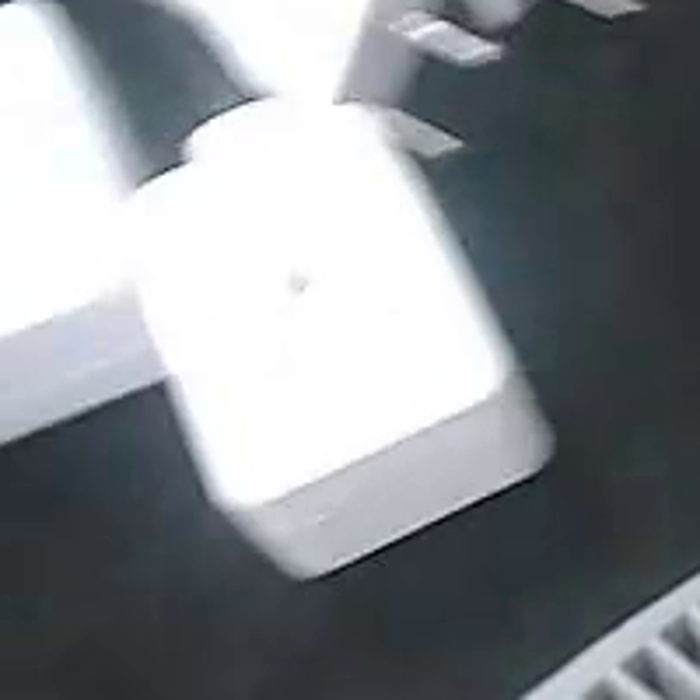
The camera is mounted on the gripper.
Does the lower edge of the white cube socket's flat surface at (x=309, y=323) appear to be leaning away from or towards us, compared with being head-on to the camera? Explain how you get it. Normal (right, down, forward): x=-0.31, y=-0.52, z=-0.79
Result: towards us
